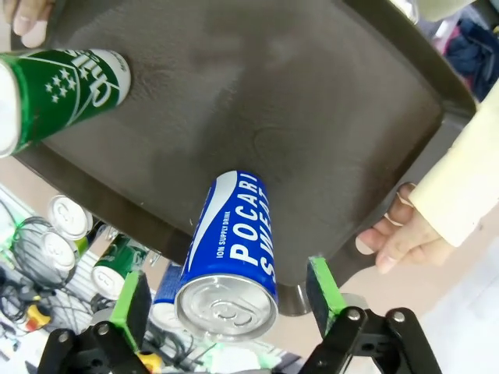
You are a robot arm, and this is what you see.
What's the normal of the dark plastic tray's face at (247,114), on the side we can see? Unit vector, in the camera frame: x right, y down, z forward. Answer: x=0.00, y=0.41, z=-0.91
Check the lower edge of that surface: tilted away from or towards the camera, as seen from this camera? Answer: Away.
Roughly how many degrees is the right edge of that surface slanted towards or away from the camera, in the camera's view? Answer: 0°.
